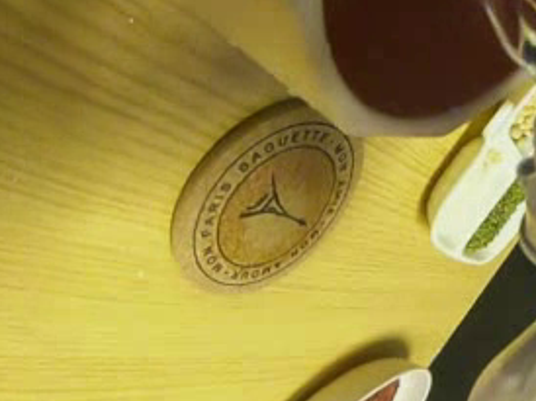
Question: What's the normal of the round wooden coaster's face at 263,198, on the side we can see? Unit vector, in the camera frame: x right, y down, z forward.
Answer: [0.65, 0.53, -0.55]

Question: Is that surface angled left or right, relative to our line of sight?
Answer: right

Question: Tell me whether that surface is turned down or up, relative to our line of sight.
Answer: down

